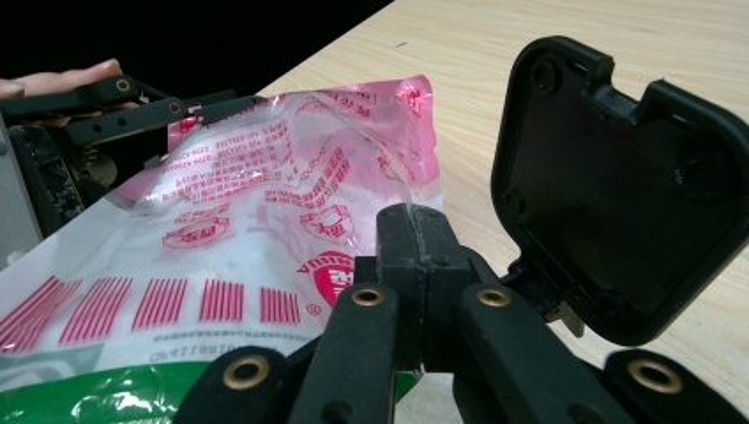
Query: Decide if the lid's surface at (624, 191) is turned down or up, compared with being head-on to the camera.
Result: down
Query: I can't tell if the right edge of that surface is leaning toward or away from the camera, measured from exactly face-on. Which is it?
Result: toward the camera
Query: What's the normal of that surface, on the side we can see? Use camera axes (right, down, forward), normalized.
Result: (-0.94, 0.30, -0.18)
